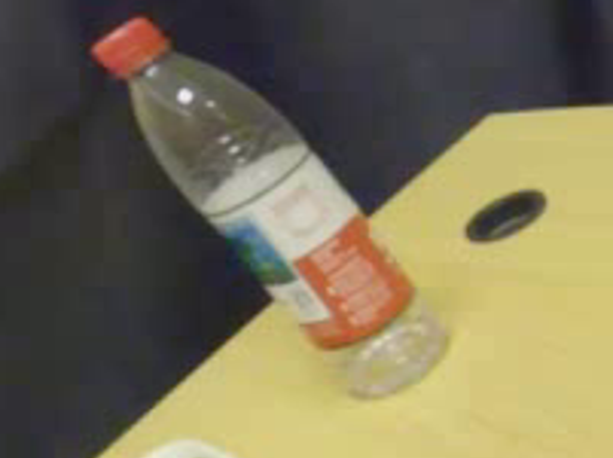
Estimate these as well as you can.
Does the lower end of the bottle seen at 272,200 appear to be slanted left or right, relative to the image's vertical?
Right.
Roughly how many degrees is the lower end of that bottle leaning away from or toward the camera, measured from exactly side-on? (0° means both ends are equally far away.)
Away from the camera by 7°.
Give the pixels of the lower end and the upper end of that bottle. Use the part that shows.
409,384 and 115,30
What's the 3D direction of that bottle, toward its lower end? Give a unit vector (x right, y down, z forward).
x=0.54, y=0.82, z=0.16
